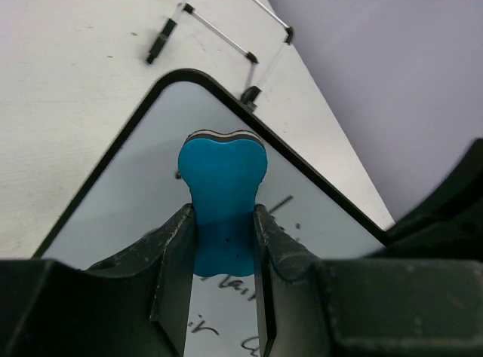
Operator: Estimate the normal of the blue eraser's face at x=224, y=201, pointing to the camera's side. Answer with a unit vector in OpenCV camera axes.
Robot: (0.00, 0.37, -0.93)
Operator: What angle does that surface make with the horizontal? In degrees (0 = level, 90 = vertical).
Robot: 59°
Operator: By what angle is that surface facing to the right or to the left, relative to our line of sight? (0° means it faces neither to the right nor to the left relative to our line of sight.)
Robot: Left by 3°
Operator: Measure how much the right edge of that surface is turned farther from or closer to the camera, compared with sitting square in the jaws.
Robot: 0°
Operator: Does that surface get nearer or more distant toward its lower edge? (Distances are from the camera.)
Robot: More distant
